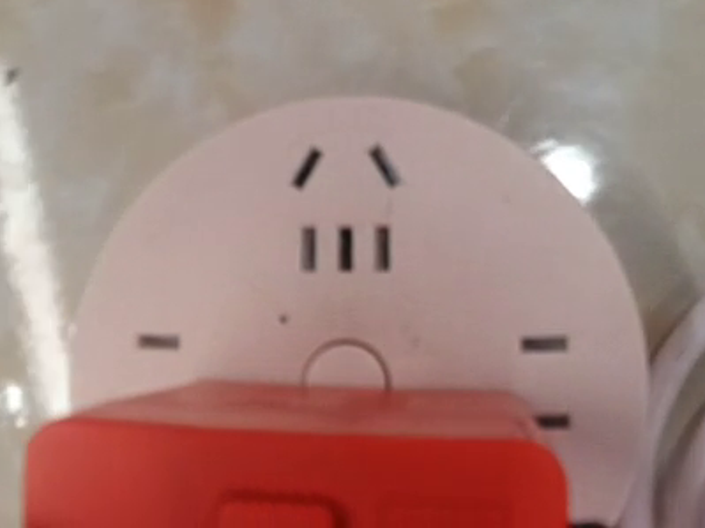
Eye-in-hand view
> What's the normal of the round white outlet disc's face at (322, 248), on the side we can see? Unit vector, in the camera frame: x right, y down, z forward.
(-0.10, -0.03, -0.99)
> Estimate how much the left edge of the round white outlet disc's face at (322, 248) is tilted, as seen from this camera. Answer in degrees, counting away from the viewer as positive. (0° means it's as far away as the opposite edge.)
8
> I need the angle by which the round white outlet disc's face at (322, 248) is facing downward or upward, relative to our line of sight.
3° upward
